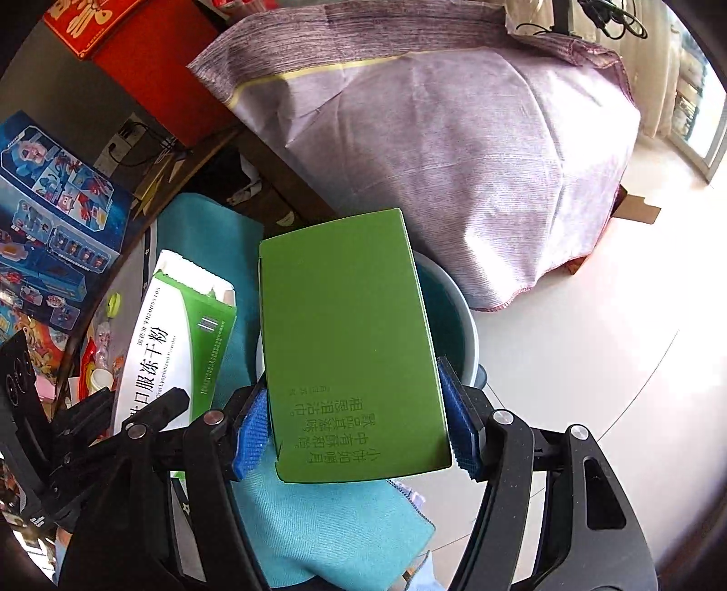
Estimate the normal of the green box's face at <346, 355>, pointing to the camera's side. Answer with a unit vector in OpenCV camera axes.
[-0.14, -0.29, -0.95]

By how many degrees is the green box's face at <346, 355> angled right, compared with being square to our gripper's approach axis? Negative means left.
-11

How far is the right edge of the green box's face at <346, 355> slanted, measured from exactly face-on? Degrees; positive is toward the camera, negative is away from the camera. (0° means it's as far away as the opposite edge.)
12

